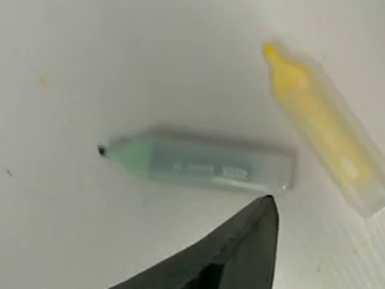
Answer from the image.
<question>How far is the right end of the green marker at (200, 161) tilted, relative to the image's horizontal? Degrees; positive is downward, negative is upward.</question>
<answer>7</answer>
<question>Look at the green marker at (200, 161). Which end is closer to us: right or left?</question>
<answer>Right.</answer>
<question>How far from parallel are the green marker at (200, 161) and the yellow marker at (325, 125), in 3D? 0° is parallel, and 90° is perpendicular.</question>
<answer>48°.</answer>
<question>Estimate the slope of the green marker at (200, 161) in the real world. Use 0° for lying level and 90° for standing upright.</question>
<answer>1°.</answer>
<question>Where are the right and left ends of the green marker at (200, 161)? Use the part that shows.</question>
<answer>(293, 172) and (98, 149)</answer>
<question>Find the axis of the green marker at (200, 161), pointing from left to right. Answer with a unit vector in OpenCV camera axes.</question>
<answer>x=0.94, y=0.11, z=-0.33</answer>
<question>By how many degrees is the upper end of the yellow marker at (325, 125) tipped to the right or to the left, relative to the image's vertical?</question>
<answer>36° left.</answer>
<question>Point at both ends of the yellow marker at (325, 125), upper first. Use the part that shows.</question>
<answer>(267, 44) and (383, 205)</answer>
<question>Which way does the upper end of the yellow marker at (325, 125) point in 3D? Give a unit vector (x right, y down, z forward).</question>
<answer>x=-0.57, y=-0.81, z=0.12</answer>
